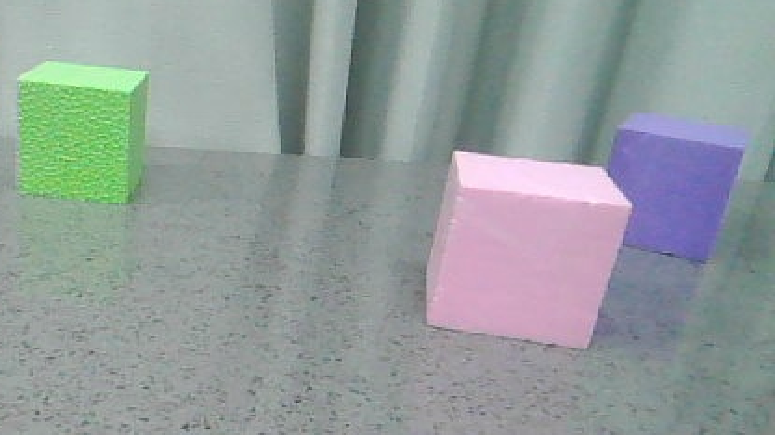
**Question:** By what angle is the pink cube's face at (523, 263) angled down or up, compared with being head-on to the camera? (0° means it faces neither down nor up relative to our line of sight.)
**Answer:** 19 degrees down.

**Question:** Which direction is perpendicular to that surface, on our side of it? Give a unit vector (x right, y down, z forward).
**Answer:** x=-0.04, y=0.28, z=-0.96

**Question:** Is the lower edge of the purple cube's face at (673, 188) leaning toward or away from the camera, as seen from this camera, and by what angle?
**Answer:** 11 degrees away.

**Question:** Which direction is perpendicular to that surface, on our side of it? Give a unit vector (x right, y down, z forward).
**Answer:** x=-0.36, y=0.21, z=-0.91

